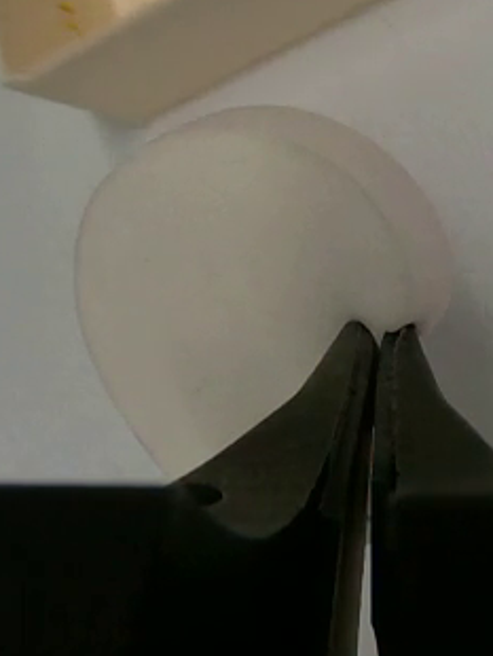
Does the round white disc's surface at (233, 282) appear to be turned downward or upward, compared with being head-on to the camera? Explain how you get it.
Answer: Normal (right, down, forward): [-0.53, 0.39, -0.75]
Result: downward
